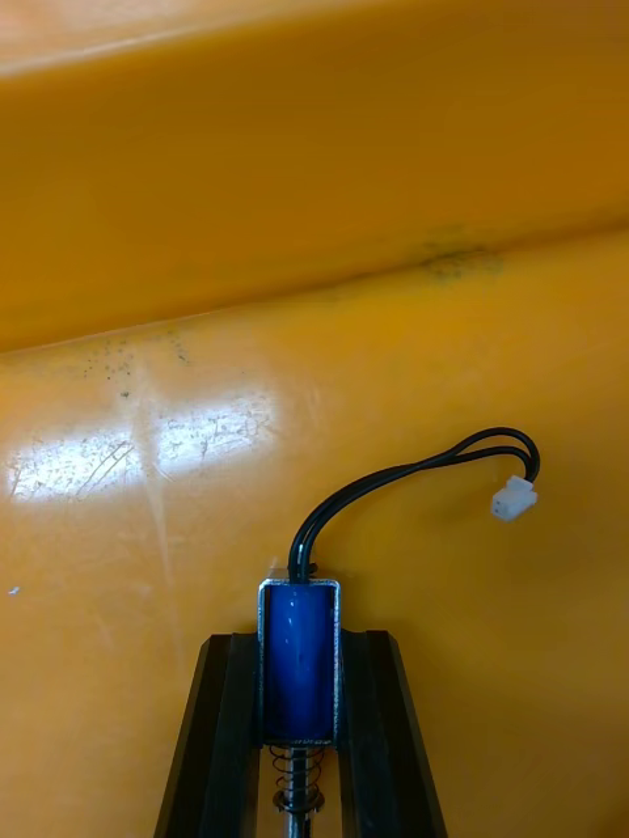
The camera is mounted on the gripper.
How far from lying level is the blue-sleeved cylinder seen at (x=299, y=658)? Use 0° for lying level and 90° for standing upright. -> 6 deg
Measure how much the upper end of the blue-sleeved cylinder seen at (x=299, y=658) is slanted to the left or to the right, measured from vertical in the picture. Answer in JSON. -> {"direction": "left", "degrees": 1}
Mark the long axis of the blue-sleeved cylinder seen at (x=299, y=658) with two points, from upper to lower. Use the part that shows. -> (x=297, y=585) and (x=300, y=741)
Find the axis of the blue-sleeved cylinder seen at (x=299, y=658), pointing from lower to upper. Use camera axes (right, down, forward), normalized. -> x=-0.03, y=-0.97, z=0.24
